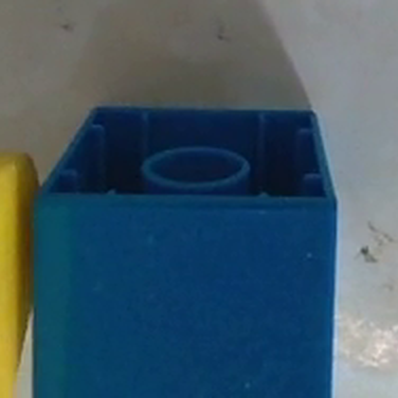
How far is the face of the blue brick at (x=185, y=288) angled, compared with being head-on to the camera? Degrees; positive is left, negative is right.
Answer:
9
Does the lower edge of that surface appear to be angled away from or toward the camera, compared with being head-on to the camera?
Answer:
away
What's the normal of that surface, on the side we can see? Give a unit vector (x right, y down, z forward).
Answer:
x=-0.13, y=0.36, z=-0.92
